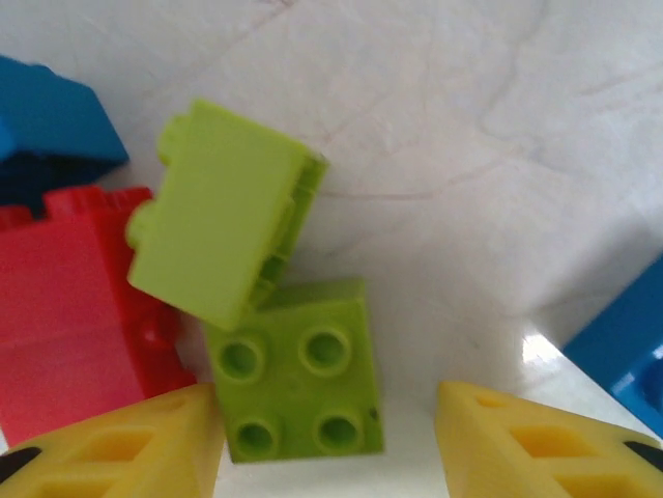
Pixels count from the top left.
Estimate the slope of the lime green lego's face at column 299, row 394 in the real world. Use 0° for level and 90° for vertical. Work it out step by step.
Normal (right, down, forward): (-0.07, 0.17, -0.98)
Up: (-0.10, 0.14, -0.98)
Result: 2 deg.
